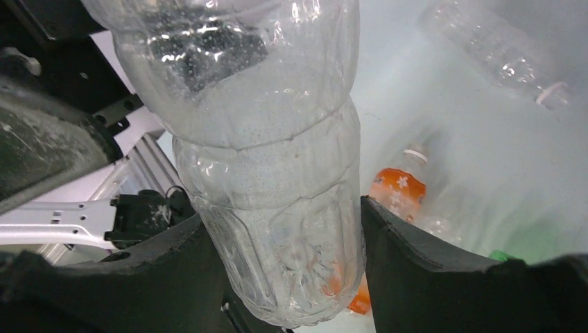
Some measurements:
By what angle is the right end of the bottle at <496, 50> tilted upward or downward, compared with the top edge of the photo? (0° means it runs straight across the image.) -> Down by 35 degrees.
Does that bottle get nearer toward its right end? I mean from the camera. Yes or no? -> Yes.
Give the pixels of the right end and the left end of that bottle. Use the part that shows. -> <570, 101> and <430, 3>
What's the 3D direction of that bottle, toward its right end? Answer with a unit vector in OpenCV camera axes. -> [0.26, 0.73, -0.63]
